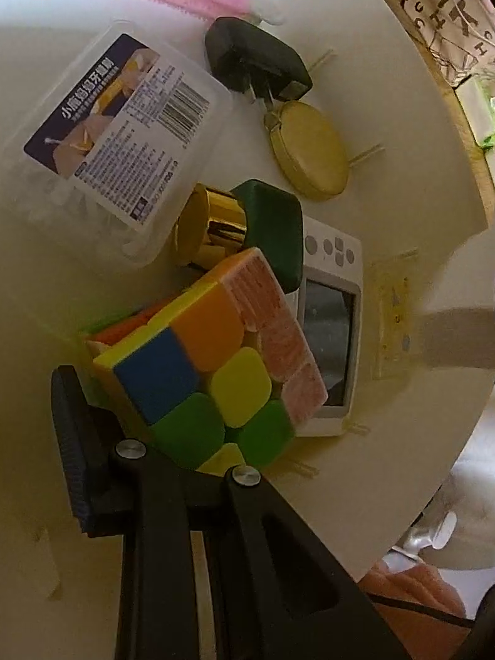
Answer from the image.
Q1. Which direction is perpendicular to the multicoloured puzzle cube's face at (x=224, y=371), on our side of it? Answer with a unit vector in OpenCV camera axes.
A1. (0.59, -0.02, -0.81)

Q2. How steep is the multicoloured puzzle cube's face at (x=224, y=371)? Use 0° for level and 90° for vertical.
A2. 1 degree

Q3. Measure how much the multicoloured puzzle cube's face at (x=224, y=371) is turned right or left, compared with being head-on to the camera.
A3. 33 degrees right

